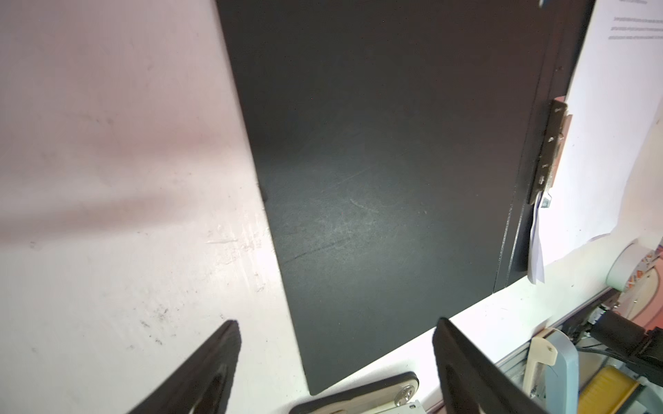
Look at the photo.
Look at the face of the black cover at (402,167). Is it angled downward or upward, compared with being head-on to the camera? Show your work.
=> Normal (right, down, forward): [0.39, 0.35, -0.85]
Result: Down.
